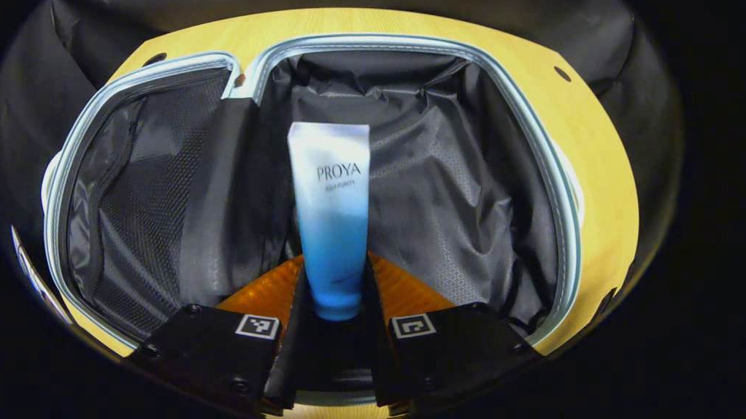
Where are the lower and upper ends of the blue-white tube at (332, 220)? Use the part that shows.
(338, 320) and (327, 120)
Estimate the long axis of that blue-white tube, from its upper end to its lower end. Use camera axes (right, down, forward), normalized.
x=-0.04, y=0.85, z=0.53
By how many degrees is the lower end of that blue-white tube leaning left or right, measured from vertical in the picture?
Right by 3 deg
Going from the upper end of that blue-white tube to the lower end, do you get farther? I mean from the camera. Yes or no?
Yes
